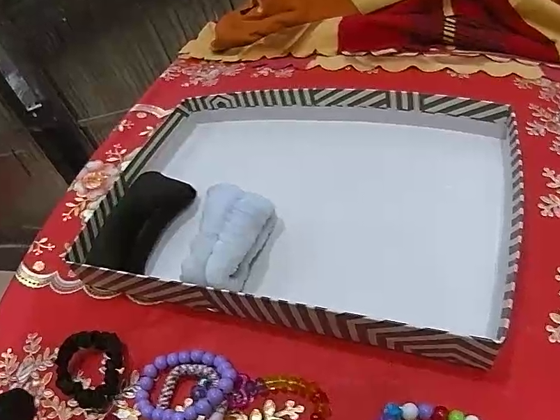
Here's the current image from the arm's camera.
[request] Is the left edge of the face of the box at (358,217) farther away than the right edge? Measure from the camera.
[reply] Yes
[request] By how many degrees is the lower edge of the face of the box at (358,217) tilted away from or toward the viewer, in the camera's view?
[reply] Toward by 43 degrees
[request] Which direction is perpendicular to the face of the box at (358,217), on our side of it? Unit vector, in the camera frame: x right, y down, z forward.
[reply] (-0.26, -0.69, -0.68)
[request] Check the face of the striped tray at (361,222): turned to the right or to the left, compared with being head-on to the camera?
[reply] Left
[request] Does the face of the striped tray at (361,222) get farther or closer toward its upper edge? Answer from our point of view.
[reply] Farther
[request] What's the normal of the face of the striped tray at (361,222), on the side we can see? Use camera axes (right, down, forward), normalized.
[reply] (-0.26, -0.69, -0.68)
